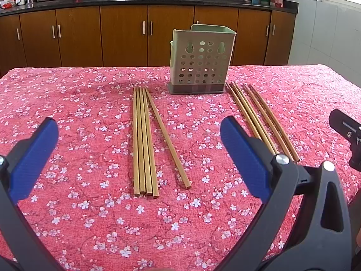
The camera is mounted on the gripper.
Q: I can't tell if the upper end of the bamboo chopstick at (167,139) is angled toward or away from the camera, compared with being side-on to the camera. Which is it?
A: Away from the camera.
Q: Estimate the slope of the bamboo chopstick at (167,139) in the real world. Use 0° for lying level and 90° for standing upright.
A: 1°.
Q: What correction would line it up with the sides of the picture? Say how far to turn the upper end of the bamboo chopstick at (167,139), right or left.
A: Turn it 23° right.
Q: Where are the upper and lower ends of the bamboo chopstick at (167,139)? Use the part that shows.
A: (146,90) and (189,188)
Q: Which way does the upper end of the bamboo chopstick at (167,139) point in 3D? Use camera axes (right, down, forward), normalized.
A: (-0.35, -0.66, 0.67)
